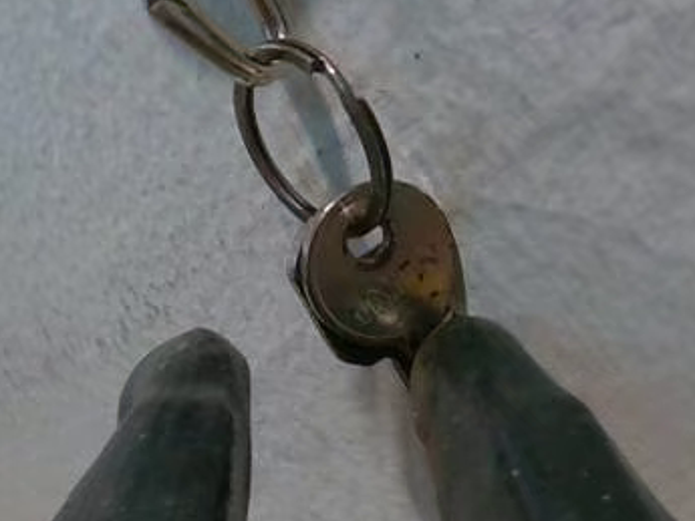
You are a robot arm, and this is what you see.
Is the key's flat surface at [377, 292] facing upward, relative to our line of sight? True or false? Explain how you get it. Normal (right, down, forward): x=0.09, y=0.11, z=-0.99
Result: false
